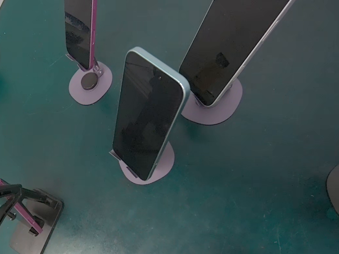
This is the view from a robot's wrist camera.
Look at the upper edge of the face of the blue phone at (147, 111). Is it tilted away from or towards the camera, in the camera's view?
towards
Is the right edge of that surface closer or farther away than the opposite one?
closer
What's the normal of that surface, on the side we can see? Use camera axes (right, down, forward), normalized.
x=-0.60, y=0.44, z=-0.67
